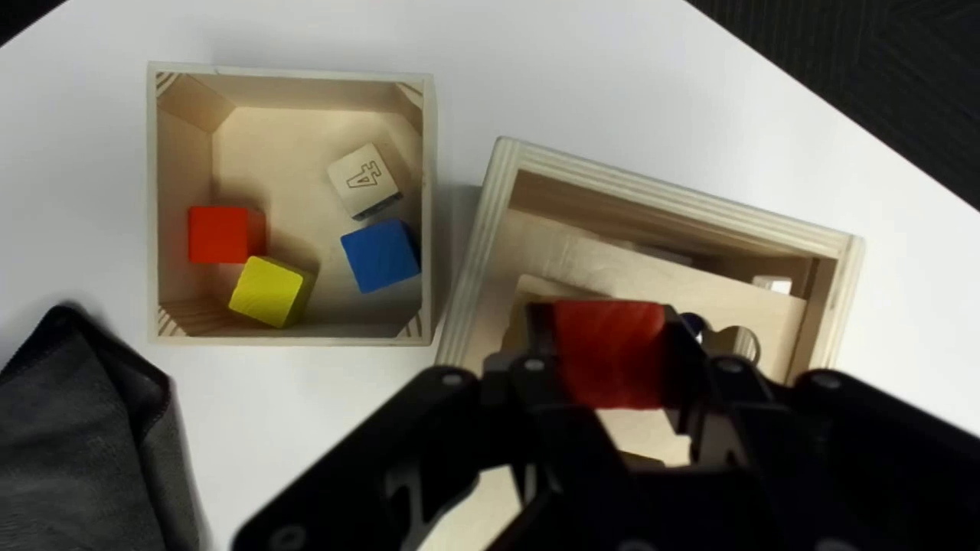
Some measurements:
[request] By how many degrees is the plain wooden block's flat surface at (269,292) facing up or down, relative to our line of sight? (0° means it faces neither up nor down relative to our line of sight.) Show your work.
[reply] Normal (right, down, forward): (0.19, 0.04, -0.98)
Result: 4 degrees down
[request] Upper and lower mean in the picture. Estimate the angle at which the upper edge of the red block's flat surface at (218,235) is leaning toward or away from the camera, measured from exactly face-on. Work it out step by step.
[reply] Normal (right, down, forward): (0.10, 0.08, -0.99)
Result: 1 degree toward
